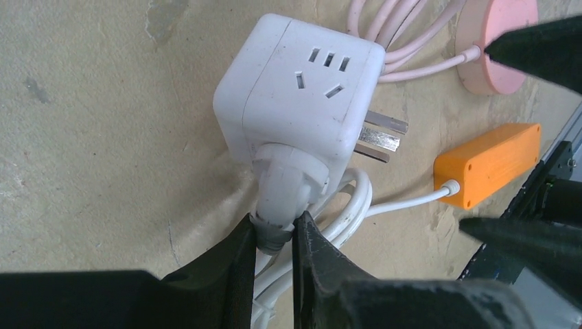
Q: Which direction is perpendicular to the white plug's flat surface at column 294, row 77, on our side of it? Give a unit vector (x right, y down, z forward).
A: x=-0.01, y=-0.36, z=-0.93
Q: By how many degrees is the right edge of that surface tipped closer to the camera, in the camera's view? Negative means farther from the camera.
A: 0
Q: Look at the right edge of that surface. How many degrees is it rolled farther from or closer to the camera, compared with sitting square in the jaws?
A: 1° closer
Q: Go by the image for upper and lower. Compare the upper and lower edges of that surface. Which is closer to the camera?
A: Lower
